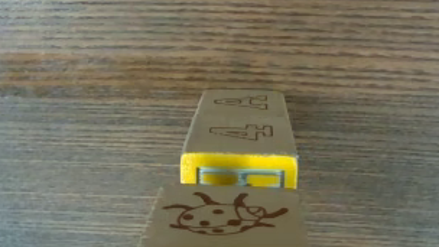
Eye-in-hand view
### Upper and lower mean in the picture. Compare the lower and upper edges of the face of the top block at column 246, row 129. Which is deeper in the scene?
the upper edge

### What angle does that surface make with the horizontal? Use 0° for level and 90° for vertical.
89°

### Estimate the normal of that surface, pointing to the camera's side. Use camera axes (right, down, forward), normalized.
[0.01, -0.94, -0.34]

